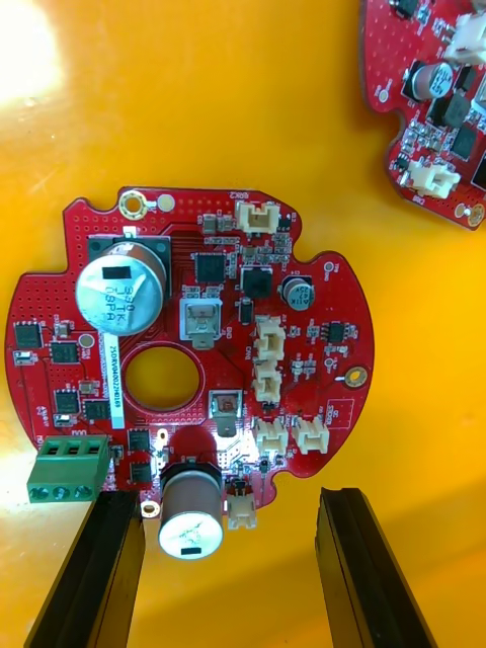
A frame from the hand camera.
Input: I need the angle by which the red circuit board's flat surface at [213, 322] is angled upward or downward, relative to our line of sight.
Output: downward by 22°
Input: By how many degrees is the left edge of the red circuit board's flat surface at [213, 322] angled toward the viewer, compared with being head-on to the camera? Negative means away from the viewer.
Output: 3
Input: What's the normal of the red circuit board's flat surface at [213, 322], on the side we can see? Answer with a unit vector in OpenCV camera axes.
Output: x=0.11, y=0.37, z=-0.92
